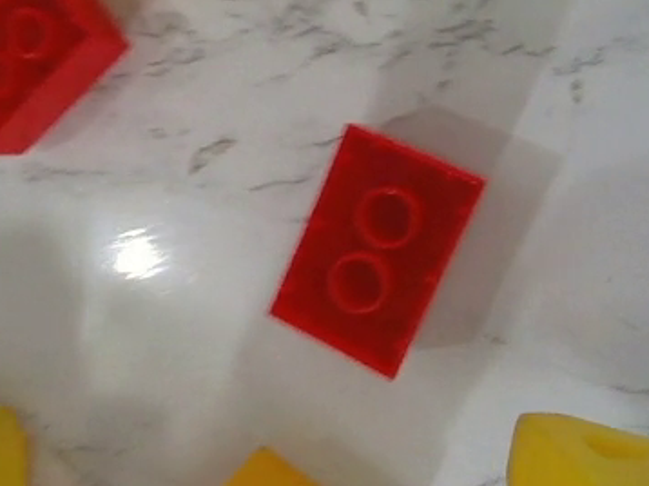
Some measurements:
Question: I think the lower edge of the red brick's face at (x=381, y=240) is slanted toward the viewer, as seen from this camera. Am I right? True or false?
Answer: false

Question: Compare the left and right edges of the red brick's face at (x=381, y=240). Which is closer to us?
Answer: right

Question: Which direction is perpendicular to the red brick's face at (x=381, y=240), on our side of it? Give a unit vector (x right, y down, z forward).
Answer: (-0.30, 0.16, -0.94)

